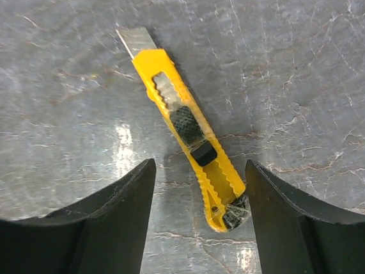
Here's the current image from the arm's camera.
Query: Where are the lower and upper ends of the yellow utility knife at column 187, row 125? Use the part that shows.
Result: column 243, row 223 and column 129, row 23
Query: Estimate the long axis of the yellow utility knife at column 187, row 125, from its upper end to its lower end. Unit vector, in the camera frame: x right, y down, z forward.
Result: [0.49, 0.87, -0.02]
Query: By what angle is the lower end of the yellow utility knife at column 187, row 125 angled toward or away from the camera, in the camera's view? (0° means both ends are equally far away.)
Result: Toward the camera by 4 deg.
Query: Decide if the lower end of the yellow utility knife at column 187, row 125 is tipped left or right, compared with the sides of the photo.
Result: Right.
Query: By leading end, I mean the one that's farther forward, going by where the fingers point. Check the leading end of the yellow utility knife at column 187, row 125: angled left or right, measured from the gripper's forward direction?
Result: Left.
